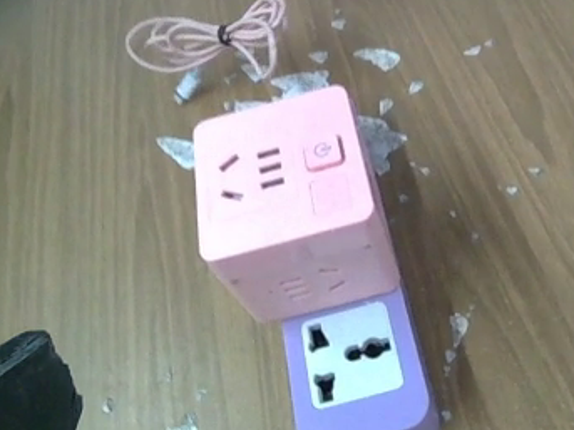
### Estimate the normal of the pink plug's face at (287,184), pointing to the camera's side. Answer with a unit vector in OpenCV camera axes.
x=-0.28, y=-0.47, z=-0.84

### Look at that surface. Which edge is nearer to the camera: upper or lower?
the lower edge

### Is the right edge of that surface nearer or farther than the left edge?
nearer

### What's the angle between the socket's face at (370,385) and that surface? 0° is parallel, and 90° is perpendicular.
2°

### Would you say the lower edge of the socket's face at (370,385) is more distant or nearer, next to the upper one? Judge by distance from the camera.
nearer

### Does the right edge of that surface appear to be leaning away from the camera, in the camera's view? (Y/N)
N

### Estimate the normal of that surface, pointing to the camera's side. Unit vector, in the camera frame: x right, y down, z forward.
x=-0.28, y=-0.50, z=-0.82

